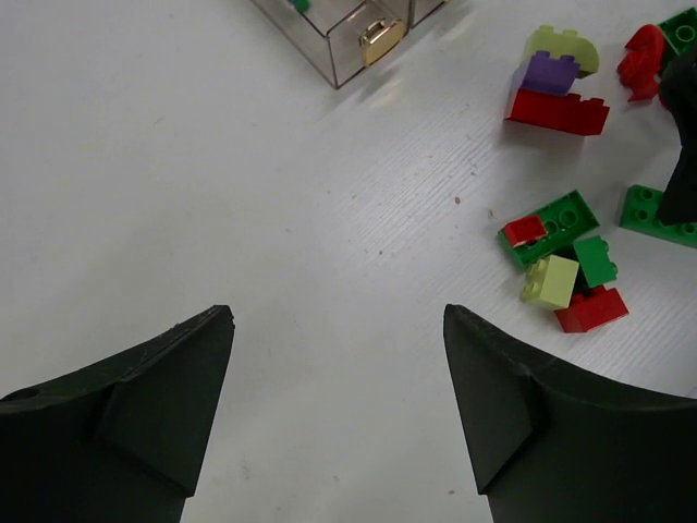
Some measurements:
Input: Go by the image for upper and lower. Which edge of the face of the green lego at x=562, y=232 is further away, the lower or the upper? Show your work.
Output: Normal (right, down, forward): x=-0.10, y=-0.28, z=-0.96
Result: The upper edge
